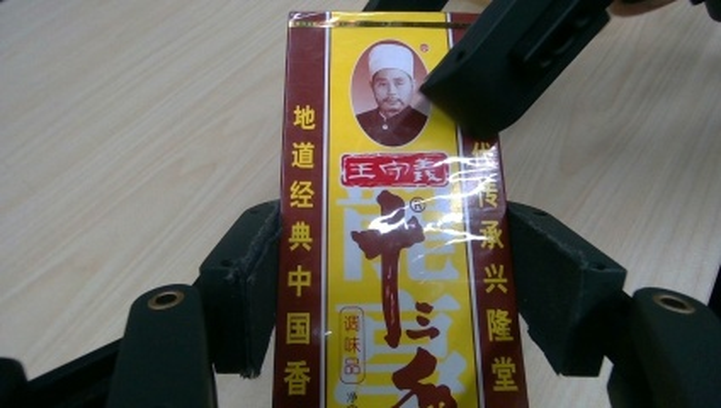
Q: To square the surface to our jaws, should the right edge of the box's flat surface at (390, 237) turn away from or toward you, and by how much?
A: turn it toward me by 1 degree
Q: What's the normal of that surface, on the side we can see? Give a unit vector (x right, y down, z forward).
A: [0.02, -0.22, -0.98]
